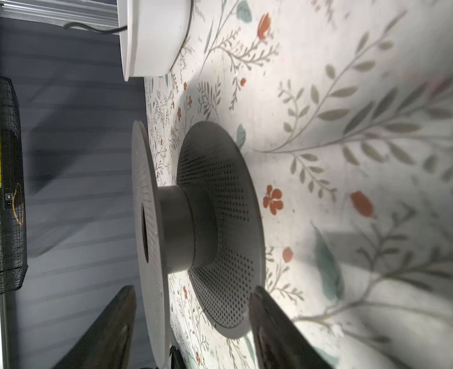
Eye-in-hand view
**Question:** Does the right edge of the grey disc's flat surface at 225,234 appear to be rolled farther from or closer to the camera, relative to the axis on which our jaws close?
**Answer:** closer

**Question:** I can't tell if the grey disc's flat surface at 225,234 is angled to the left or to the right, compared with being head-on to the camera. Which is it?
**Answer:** left

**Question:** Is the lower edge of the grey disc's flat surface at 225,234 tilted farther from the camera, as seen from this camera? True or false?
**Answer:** true

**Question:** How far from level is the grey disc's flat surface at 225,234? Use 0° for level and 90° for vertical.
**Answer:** 0°

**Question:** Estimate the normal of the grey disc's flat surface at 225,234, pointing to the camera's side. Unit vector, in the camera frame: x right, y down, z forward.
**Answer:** (-0.87, 0.09, -0.48)

